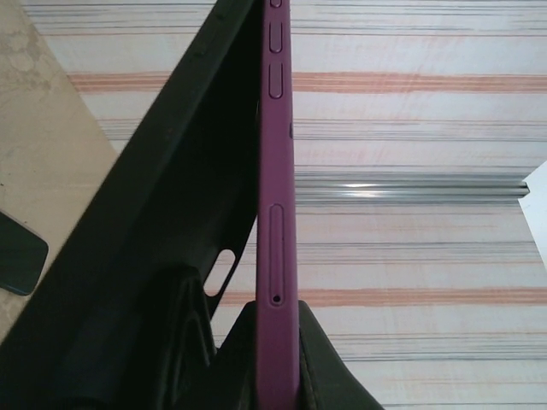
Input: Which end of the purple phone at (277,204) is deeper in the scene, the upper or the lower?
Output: The upper end
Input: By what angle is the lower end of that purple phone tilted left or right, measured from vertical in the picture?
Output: 0 degrees
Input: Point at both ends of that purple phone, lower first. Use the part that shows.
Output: (278,409) and (277,0)
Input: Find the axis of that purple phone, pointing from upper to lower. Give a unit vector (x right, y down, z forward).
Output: x=0.00, y=0.93, z=-0.36
